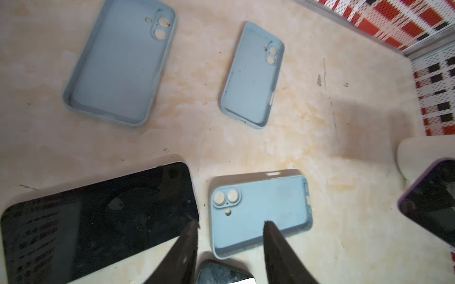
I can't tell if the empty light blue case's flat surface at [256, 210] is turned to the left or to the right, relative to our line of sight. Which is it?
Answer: right
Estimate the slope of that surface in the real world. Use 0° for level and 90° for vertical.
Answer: 0 degrees
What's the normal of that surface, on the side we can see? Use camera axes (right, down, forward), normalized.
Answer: x=0.34, y=-0.16, z=-0.92
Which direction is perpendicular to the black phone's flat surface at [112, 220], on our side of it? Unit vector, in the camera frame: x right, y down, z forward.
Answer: x=0.33, y=-0.16, z=-0.93
